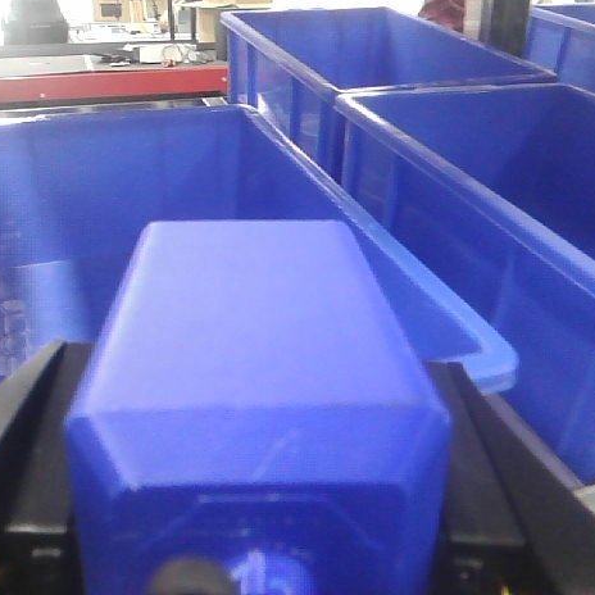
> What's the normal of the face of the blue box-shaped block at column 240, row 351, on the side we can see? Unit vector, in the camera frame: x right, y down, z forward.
x=0.03, y=-0.88, z=-0.48
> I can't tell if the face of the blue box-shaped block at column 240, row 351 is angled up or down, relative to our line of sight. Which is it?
Up.
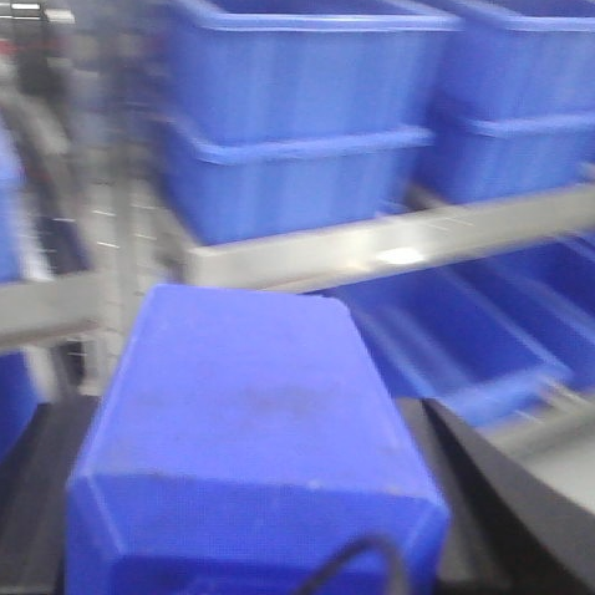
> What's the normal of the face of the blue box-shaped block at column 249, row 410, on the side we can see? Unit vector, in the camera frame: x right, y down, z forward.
x=0.11, y=-0.92, z=-0.39
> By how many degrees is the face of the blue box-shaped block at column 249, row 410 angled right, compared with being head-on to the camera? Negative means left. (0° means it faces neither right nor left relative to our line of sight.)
9
